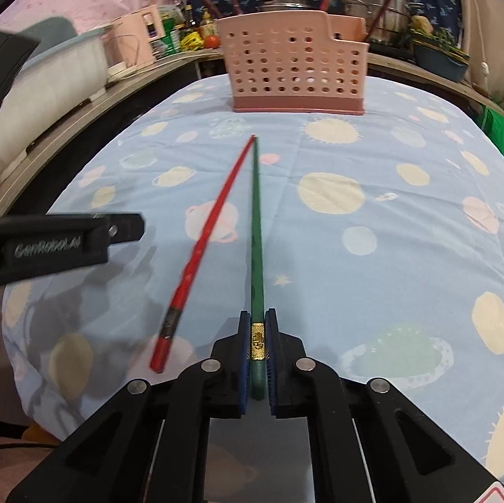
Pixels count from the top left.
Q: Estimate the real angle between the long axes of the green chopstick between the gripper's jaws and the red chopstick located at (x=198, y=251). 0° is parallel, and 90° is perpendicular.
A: 14°
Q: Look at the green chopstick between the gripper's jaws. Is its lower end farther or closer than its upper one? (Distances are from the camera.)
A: Closer
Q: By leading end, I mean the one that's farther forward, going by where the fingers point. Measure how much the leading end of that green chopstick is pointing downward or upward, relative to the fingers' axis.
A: Upward by 39°
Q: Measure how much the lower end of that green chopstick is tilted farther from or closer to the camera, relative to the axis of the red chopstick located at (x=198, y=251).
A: Closer to the camera by 5°
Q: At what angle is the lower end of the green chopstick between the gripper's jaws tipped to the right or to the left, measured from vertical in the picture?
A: To the right by 1°
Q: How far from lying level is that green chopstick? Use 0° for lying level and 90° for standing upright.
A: 3°
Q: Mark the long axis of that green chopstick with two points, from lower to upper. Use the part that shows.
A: (x=259, y=399) and (x=255, y=137)
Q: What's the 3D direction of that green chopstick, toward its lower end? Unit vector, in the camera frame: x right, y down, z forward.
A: x=0.00, y=0.78, z=-0.62
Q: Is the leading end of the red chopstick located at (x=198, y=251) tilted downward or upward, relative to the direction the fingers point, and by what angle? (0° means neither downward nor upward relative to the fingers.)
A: Upward by 43°
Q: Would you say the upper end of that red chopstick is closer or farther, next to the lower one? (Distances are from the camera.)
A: Farther
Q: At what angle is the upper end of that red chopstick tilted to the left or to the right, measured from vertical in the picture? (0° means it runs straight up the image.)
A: To the right by 23°
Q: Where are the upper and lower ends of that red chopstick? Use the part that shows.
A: (x=253, y=135) and (x=154, y=371)
